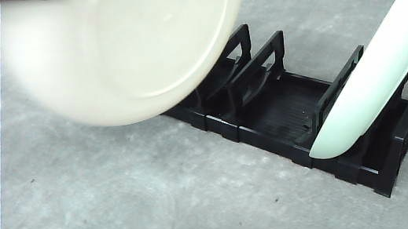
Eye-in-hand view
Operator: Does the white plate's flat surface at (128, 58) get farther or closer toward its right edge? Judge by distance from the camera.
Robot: farther
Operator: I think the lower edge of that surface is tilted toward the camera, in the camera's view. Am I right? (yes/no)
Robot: no
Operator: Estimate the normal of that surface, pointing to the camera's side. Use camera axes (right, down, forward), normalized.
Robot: (0.58, 0.32, -0.75)
